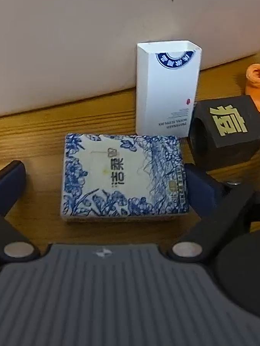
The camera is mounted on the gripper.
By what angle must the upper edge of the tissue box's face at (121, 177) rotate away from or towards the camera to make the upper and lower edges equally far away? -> turn it 19° towards the camera
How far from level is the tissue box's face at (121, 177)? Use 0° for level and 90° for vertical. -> 3°
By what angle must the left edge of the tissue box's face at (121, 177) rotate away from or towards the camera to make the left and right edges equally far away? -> turn it 7° away from the camera
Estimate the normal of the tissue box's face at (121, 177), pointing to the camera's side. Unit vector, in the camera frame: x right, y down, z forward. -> x=0.13, y=-0.35, z=-0.93
